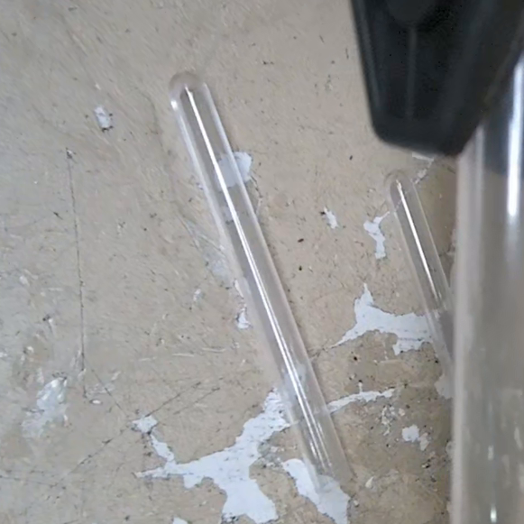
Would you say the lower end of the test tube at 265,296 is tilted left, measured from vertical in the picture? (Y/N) N
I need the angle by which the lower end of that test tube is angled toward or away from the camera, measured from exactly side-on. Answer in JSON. {"direction": "toward", "degrees": 5}
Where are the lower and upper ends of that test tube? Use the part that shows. 336,487 and 181,74
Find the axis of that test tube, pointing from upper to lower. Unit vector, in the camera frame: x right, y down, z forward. (0.33, 0.94, -0.12)
